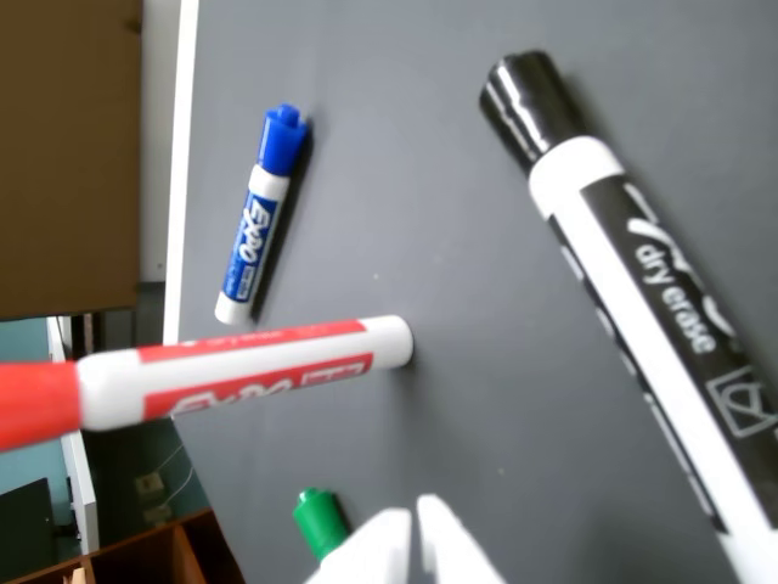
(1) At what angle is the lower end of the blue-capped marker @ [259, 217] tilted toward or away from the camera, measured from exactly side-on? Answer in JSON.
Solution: {"direction": "away", "degrees": 33}
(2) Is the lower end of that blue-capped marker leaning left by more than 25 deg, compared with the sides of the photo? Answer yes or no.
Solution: No.
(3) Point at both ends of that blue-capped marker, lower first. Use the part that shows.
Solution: [230, 324] and [289, 104]
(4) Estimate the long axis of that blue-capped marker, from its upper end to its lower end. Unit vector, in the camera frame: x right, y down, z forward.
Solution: [-0.40, 0.74, 0.55]
